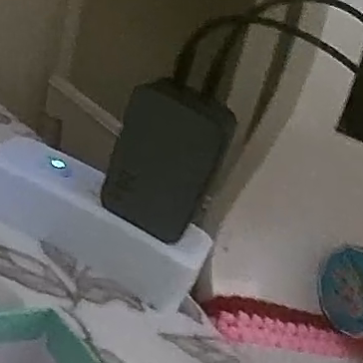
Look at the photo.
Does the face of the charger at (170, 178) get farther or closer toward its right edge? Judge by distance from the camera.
Closer.

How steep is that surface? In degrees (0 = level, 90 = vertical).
87 deg.

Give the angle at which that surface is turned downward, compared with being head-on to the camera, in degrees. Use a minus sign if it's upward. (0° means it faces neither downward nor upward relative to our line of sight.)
19

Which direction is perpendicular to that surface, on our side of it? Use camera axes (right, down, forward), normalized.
(-0.24, 0.31, -0.92)

